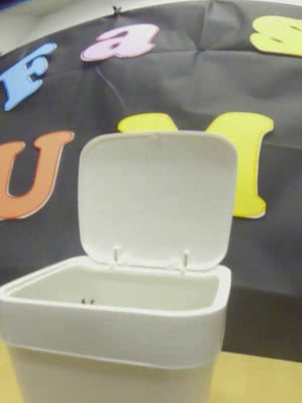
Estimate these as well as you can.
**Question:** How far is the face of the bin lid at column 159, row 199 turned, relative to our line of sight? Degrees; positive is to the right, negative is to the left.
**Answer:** -14

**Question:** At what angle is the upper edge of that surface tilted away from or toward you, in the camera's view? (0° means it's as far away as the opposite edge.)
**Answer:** Toward me by 1°.

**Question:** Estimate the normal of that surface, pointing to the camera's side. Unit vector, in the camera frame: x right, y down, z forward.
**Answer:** [-0.27, 0.02, -0.96]

